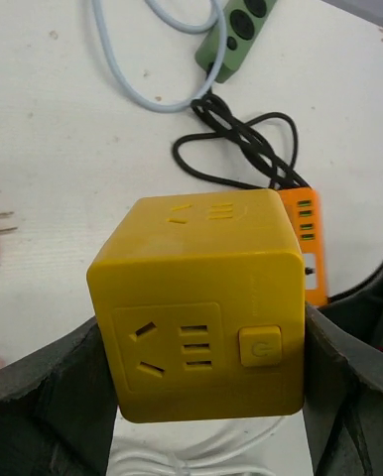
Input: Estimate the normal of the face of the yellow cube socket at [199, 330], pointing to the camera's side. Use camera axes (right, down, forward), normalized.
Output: x=-0.09, y=0.35, z=-0.93
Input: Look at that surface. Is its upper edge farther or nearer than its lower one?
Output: nearer
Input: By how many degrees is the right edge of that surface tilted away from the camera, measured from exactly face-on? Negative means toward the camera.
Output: -4
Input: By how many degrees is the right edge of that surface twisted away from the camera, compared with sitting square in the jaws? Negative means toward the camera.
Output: 0
